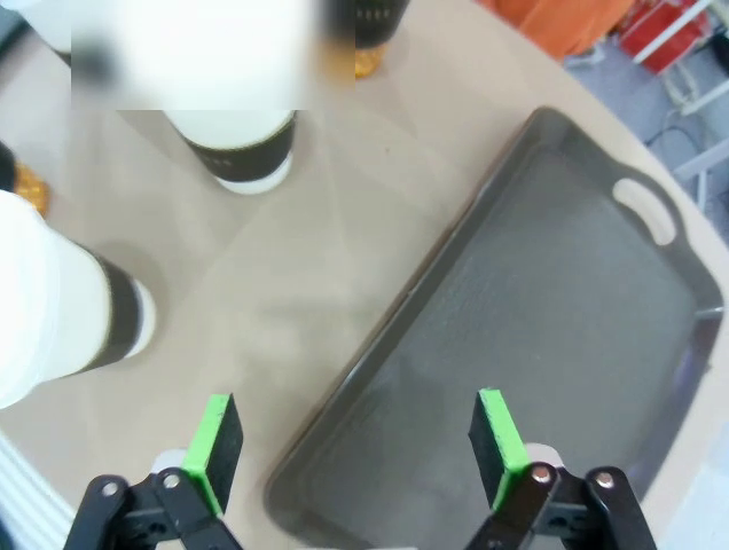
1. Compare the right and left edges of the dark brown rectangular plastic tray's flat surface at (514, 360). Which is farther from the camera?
right
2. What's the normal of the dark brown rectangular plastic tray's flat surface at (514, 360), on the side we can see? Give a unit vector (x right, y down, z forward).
x=0.14, y=-0.13, z=-0.98
